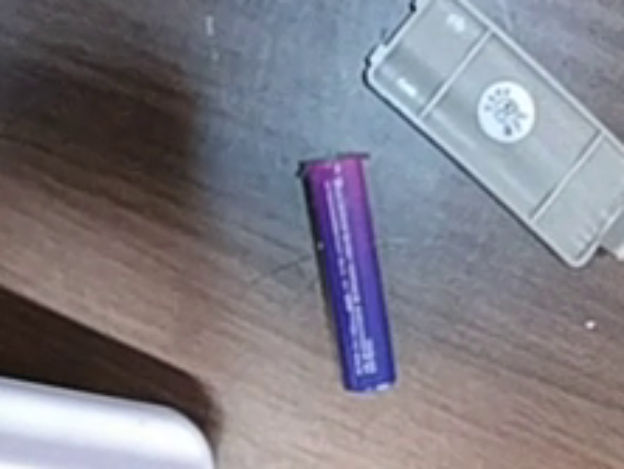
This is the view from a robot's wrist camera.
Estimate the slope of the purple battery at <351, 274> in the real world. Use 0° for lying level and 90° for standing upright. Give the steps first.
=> Ends: upper <327, 158>; lower <373, 391>
Axis, lower to upper (right, down, forward): [-0.21, -0.97, -0.12]
Up: [0.05, 0.13, -0.99]
Result: 1 degree.
